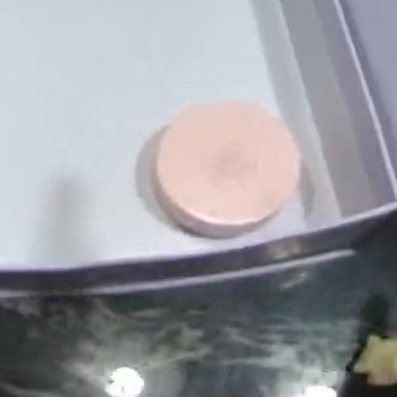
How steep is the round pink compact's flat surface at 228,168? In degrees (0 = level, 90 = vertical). 1°
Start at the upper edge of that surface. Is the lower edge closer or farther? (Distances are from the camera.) Closer
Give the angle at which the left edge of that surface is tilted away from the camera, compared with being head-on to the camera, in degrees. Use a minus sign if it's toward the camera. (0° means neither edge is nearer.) -7
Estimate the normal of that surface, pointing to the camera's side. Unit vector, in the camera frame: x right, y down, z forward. x=0.08, y=-0.29, z=-0.95
